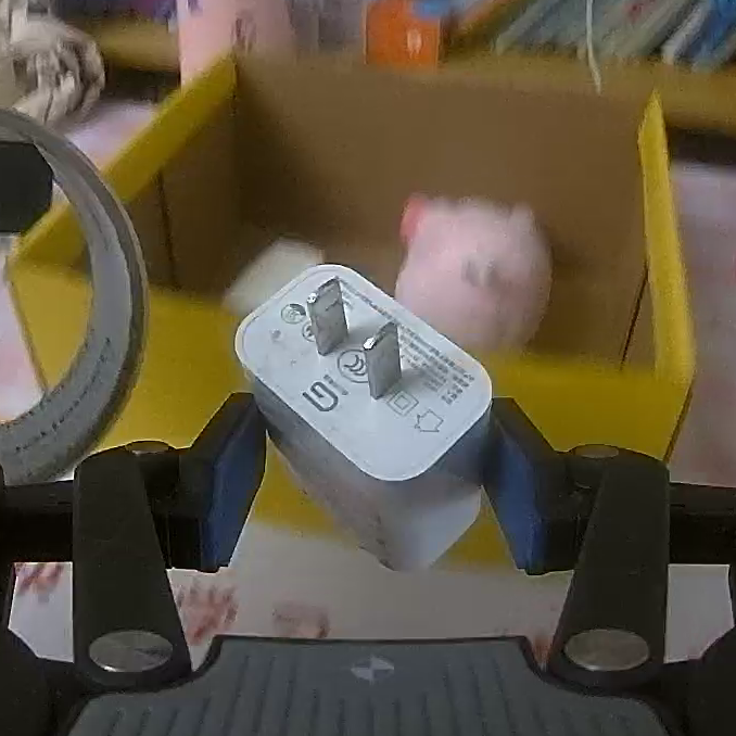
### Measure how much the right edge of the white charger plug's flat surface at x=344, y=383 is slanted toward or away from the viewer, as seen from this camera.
toward by 6 degrees

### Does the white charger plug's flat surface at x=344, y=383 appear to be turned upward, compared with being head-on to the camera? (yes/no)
yes

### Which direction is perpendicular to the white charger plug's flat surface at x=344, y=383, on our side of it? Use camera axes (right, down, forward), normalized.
(-0.07, -0.51, -0.85)

